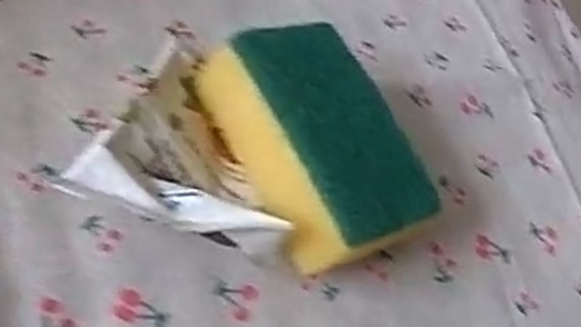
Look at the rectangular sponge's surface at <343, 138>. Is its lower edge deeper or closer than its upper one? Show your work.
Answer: Normal (right, down, forward): [0.56, -0.54, -0.63]
Result: closer
